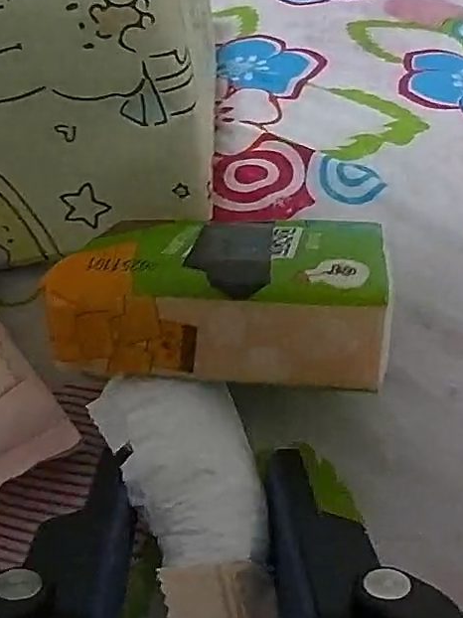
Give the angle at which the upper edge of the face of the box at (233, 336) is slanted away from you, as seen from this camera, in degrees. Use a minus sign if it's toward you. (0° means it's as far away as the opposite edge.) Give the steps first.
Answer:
Normal (right, down, forward): [-0.18, 0.27, -0.95]
Result: -18
